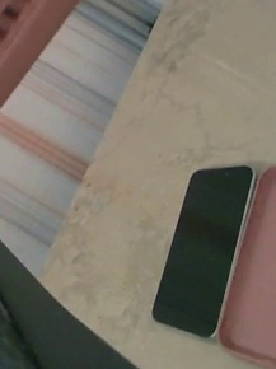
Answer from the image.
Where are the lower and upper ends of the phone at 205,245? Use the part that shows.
180,333 and 230,161

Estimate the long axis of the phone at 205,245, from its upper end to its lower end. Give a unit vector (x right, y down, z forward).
[-0.33, 0.90, -0.28]

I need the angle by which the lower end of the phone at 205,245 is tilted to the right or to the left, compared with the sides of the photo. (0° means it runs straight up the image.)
16 degrees to the left

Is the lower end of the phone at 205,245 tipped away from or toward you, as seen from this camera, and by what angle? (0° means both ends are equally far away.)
14 degrees toward me

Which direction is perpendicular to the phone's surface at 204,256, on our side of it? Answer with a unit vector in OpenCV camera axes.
[-0.74, -0.43, -0.52]

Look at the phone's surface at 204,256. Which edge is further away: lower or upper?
the upper edge

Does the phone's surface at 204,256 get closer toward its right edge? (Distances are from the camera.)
yep

